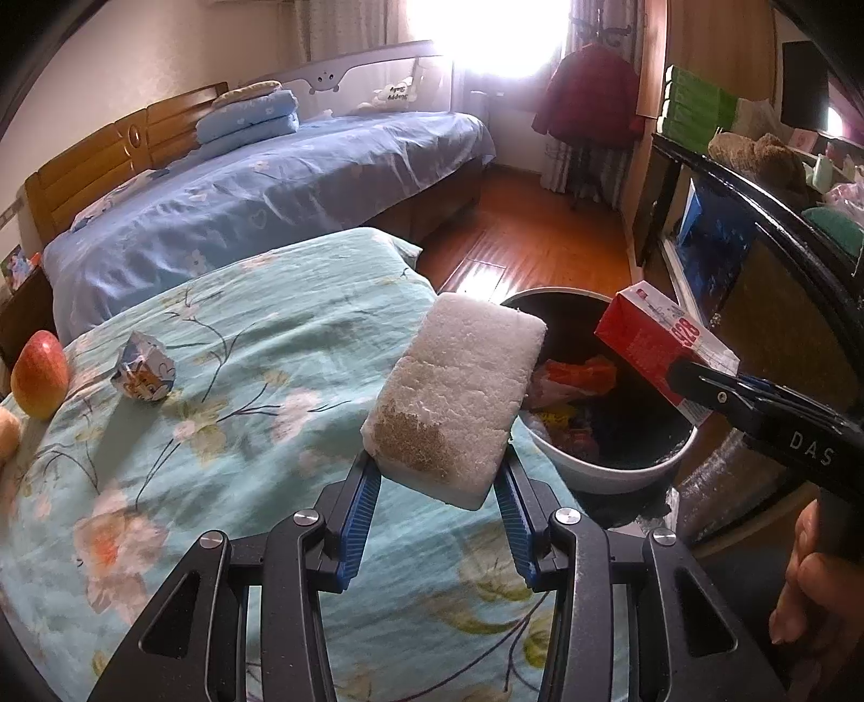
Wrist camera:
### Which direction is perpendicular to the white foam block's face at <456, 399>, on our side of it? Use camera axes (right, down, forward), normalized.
x=-0.03, y=-0.59, z=-0.80

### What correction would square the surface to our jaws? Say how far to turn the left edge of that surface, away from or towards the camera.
Turn it 2° towards the camera.

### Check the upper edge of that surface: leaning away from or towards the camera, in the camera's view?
Away.

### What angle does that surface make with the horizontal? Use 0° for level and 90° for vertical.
8°.

